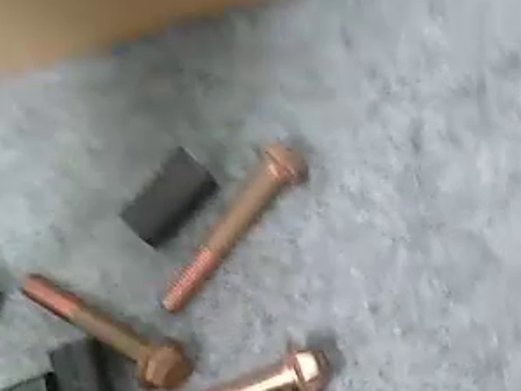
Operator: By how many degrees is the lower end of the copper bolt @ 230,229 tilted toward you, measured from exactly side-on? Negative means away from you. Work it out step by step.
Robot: Ends: lower 167,310; upper 291,148
Axis, upper to lower (right, down, forward): x=-0.61, y=0.79, z=0.01
Result: -3
